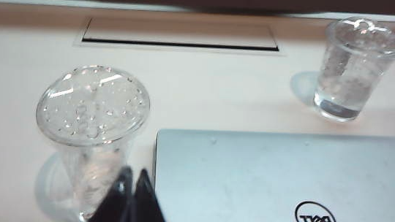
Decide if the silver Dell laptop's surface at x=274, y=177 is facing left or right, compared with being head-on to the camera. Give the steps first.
Normal (right, down, forward): x=0.10, y=-0.72, z=-0.69
Result: right
